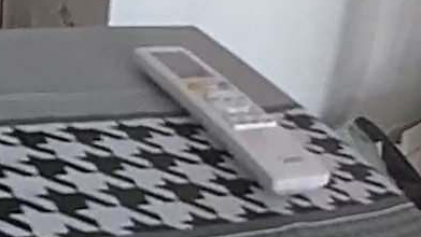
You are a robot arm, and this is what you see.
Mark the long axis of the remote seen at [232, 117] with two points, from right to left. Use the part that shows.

[316, 199] and [143, 40]

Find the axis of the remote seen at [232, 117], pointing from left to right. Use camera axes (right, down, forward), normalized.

(0.53, 0.46, -0.72)

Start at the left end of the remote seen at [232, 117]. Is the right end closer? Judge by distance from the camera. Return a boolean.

True

